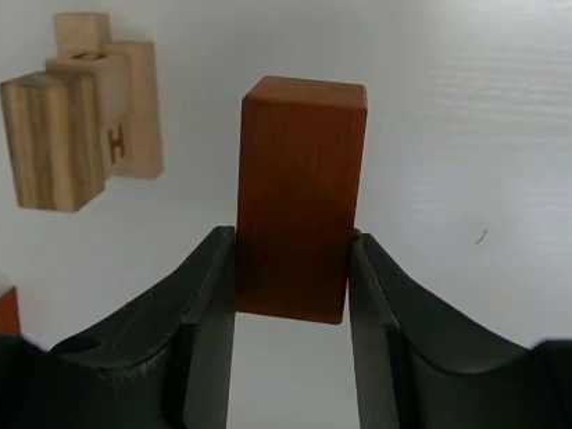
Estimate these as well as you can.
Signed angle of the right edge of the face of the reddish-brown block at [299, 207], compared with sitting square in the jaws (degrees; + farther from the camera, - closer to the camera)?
-4
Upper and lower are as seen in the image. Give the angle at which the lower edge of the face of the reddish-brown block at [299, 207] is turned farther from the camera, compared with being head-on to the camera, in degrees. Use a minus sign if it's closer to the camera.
24
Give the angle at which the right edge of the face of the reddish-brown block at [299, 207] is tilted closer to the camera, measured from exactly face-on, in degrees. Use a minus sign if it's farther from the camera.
4
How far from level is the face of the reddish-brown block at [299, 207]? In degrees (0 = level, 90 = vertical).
7 degrees.
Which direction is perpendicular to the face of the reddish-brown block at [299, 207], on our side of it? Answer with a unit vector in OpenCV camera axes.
(-0.09, 0.41, -0.91)
